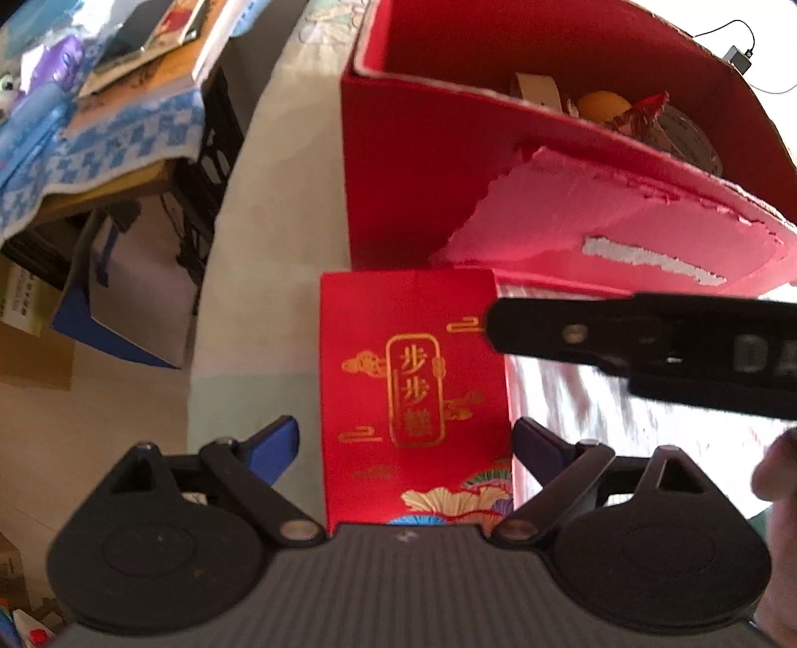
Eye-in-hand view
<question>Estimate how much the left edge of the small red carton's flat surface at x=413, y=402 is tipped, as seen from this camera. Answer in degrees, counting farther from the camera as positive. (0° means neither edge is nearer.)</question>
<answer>-6</answer>
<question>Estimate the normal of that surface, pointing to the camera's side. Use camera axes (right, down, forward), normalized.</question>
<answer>x=0.07, y=-0.27, z=-0.96</answer>
